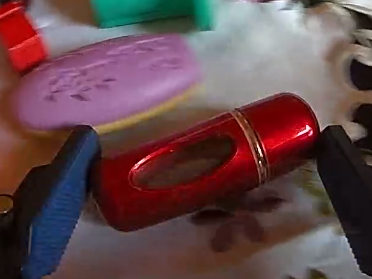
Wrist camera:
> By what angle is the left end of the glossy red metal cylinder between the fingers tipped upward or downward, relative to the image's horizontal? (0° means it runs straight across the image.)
Downward by 21 deg
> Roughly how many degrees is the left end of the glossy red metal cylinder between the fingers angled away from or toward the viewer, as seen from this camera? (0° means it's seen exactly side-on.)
Toward the viewer by 4 deg
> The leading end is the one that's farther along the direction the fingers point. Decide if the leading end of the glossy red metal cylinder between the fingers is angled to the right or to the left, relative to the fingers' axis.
To the right
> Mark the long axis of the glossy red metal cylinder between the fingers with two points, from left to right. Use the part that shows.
<97, 204> and <315, 118>
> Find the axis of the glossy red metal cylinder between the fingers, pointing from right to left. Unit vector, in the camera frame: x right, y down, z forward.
x=-0.93, y=0.36, z=-0.03
